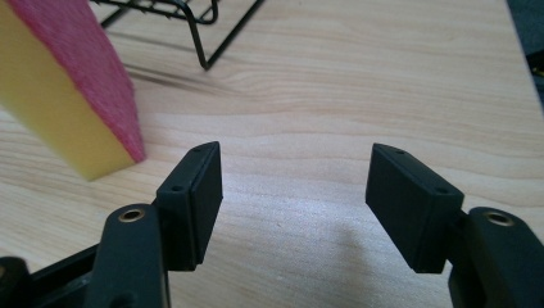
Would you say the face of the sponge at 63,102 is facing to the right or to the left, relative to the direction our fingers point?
right
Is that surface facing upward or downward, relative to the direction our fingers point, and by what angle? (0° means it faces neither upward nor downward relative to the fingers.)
down by 36 degrees
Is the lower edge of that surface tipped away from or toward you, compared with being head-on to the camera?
away
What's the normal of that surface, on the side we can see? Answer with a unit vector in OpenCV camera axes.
(0.42, 0.74, -0.53)
